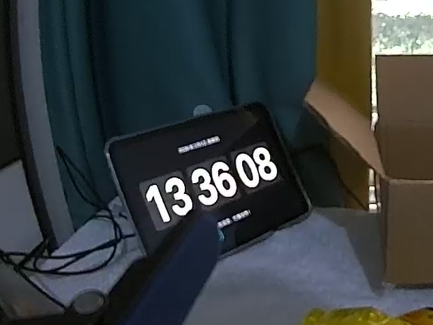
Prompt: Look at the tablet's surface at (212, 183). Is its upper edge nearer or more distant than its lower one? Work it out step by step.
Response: Normal (right, down, forward): x=0.36, y=-0.23, z=-0.91
Result: More distant

